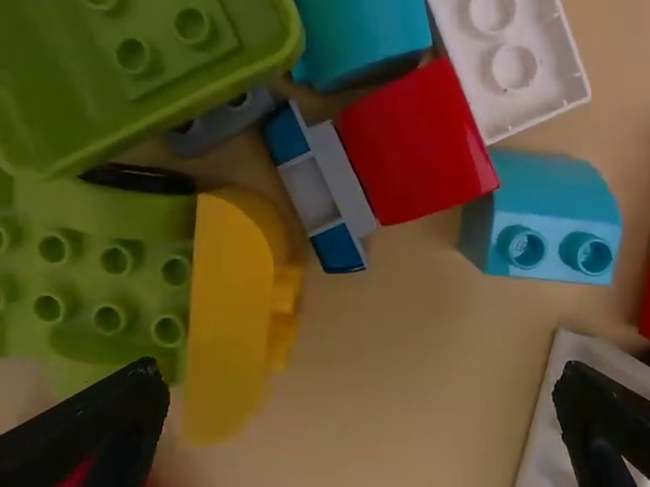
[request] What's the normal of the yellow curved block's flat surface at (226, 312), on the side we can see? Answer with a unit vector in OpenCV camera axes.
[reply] x=-0.02, y=0.18, z=-0.98
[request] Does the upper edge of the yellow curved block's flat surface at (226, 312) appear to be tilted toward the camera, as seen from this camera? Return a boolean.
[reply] true
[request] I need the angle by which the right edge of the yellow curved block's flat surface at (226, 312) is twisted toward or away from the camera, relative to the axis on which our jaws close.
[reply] 3° away
